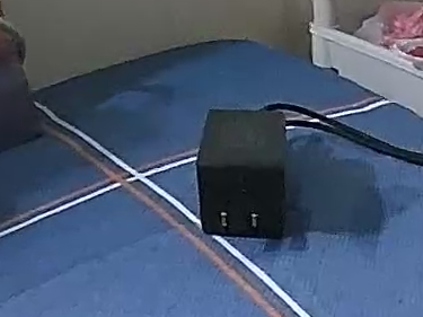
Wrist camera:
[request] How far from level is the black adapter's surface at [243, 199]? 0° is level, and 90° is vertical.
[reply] 85°.
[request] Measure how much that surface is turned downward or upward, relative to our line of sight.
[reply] Downward by 27°.
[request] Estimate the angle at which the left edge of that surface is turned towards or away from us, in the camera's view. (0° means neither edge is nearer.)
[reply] Away from us by 1°.
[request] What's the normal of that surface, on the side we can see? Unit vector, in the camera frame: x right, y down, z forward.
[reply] [-0.05, 0.40, -0.92]
